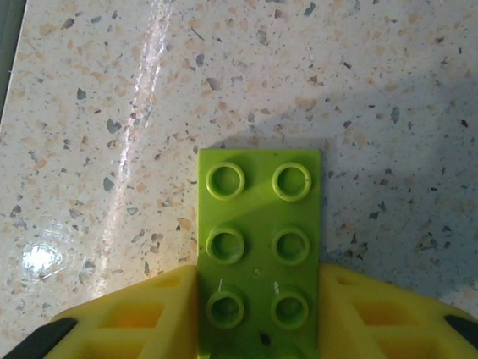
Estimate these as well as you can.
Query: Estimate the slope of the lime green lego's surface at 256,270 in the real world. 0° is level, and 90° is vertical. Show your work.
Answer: Normal (right, down, forward): [-0.12, 0.04, -0.99]
Up: [-0.04, 0.09, -0.99]
Result: 5°
